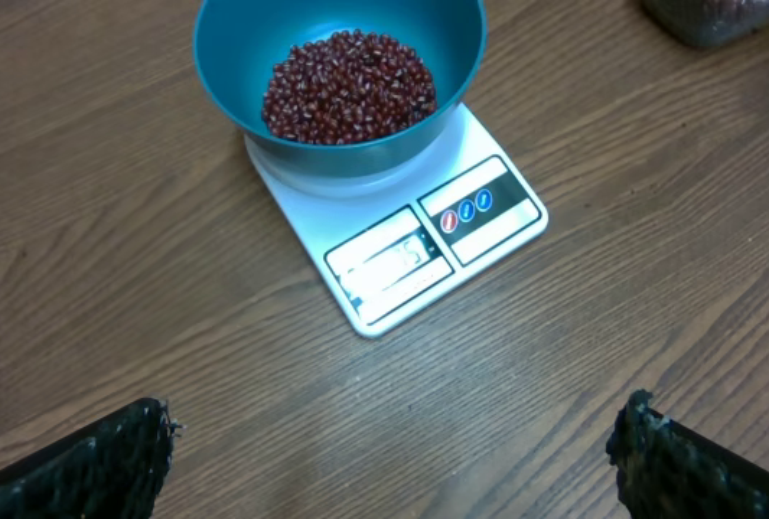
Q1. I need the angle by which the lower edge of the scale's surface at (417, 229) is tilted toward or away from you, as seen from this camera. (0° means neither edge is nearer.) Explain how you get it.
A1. Normal (right, down, forward): x=0.01, y=-0.27, z=-0.96
Result: toward by 19°

